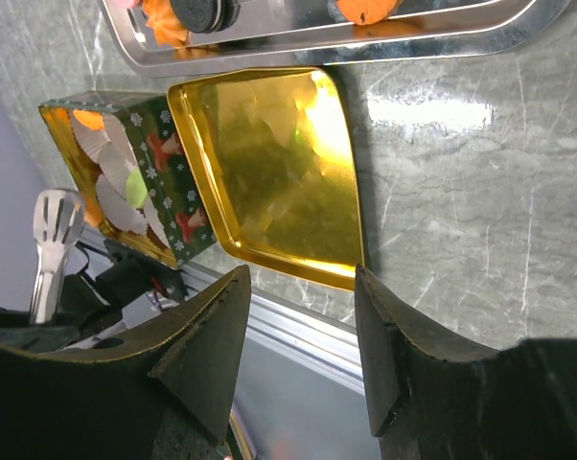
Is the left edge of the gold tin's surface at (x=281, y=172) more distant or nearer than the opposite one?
More distant
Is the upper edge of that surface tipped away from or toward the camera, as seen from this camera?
Toward
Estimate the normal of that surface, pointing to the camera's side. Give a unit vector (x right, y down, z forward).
(-0.61, 0.50, -0.61)
